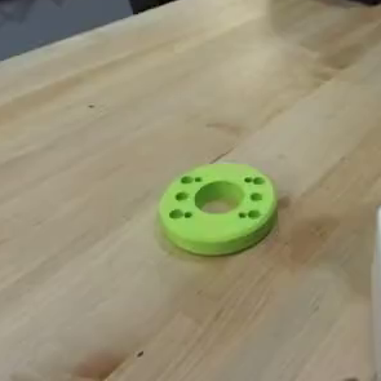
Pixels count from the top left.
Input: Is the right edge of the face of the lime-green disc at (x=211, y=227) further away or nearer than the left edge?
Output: Nearer.
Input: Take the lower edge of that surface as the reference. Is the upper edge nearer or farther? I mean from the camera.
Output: Farther.
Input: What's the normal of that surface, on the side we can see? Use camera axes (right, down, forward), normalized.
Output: [-0.13, -0.73, -0.67]
